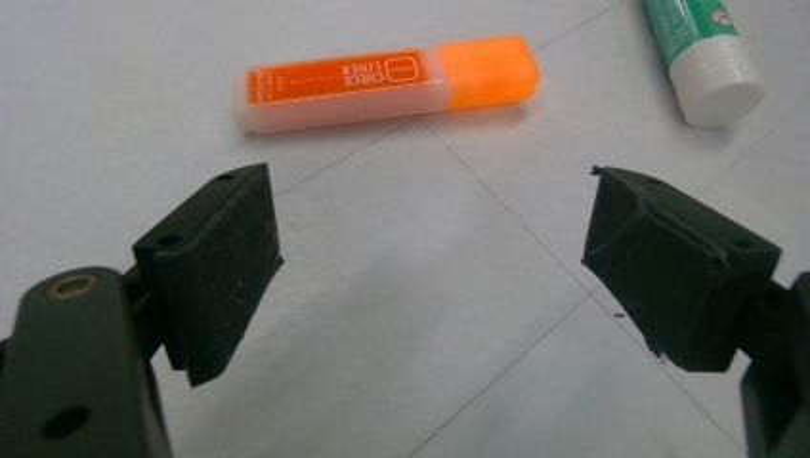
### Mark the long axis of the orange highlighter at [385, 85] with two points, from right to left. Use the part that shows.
[539, 65] and [231, 106]

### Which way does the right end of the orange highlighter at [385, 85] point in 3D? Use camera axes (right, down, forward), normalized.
x=0.98, y=-0.17, z=0.10

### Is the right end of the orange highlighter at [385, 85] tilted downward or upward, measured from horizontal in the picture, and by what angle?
8 deg up.

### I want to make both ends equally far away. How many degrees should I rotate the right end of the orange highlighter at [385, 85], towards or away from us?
Turn it 7 deg towards us.

